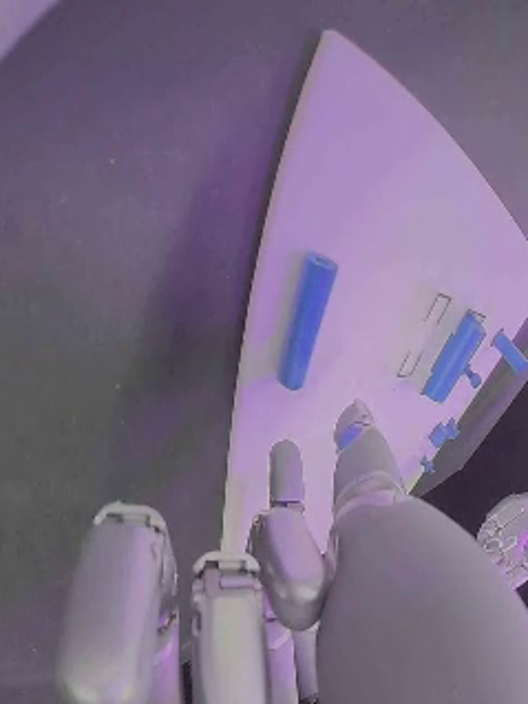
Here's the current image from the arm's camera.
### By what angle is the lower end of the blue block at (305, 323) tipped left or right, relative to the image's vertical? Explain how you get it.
Ends: lower (289, 389); upper (322, 256)
Result: 14 degrees left

